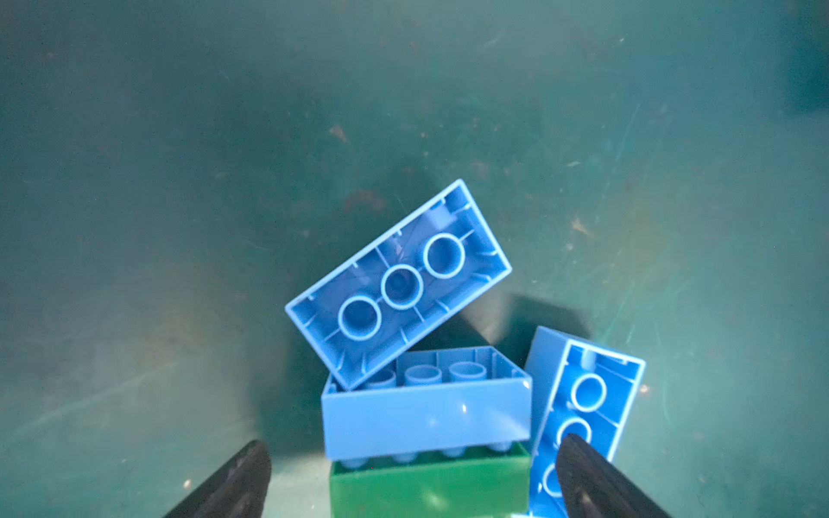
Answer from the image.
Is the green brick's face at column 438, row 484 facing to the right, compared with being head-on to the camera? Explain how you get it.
Normal (right, down, forward): (0.11, 0.10, -0.99)
Result: Yes
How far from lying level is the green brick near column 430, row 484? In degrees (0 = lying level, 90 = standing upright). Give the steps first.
Ends: right column 534, row 478; left column 328, row 490
Axis, left to right (right, down, forward): (0.99, 0.02, 0.11)
Up: (0.13, 0.08, -0.99)
Result: 2°
